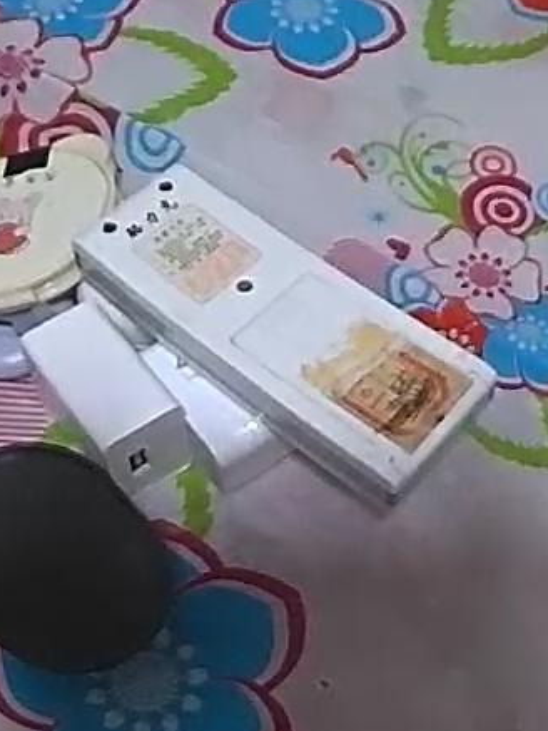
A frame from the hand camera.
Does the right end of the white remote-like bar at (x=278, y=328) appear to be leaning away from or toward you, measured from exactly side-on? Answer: toward
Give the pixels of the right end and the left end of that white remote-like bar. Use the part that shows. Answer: (x=440, y=458) and (x=122, y=189)
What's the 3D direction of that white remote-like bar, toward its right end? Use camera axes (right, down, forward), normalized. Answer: x=0.67, y=0.61, z=-0.41
